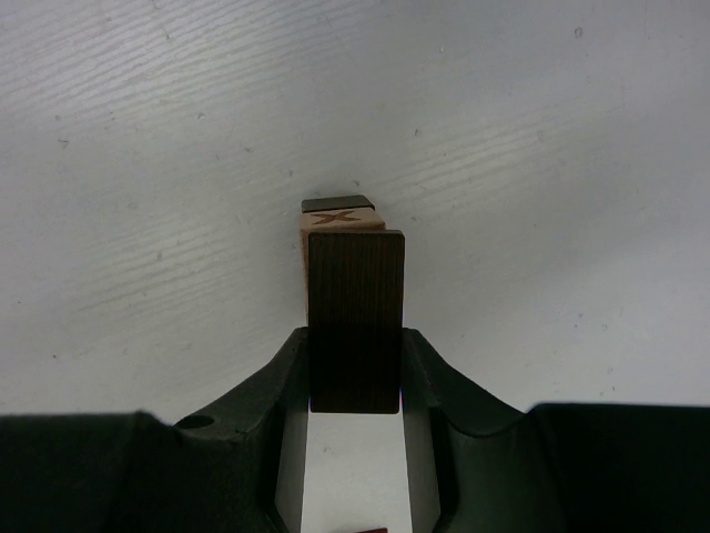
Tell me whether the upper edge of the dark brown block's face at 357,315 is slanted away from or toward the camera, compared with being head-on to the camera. Toward
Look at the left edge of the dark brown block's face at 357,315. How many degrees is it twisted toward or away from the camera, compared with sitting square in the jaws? 0 deg
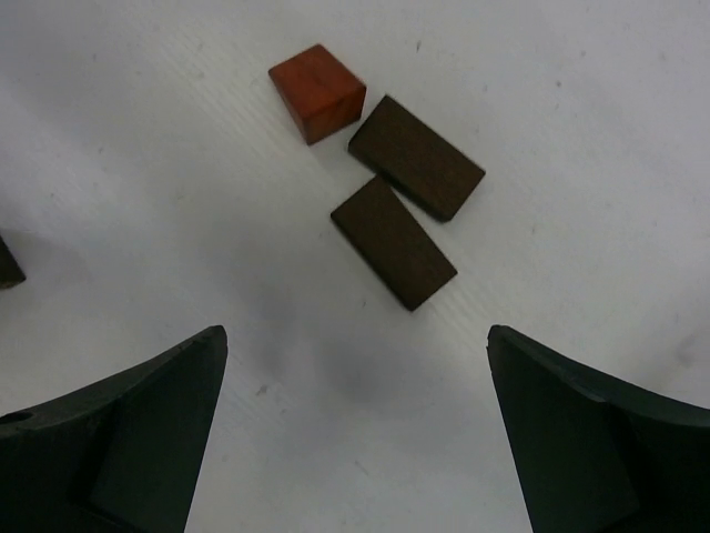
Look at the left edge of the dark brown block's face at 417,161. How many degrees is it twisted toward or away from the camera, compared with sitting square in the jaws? Toward by 3 deg
